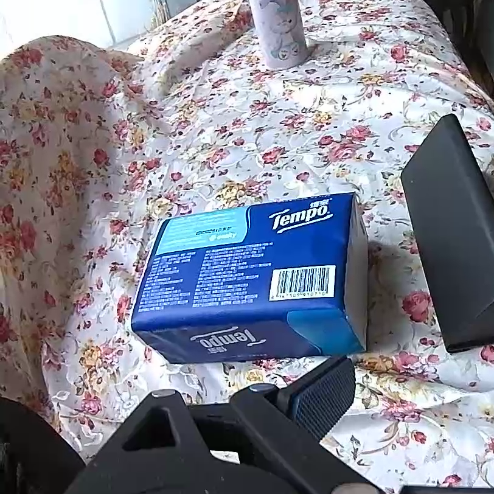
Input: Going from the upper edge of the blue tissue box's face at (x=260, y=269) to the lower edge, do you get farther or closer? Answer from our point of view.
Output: closer
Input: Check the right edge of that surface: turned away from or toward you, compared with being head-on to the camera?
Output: toward
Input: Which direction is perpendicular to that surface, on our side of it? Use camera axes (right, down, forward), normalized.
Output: x=-0.40, y=-0.61, z=-0.69
